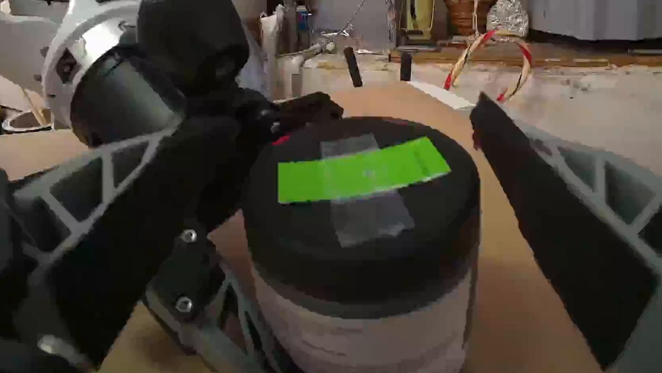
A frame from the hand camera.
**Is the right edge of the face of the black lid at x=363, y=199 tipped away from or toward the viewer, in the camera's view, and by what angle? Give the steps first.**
Normal (right, down, forward): [-0.09, -0.79, -0.61]
Result: toward by 5°

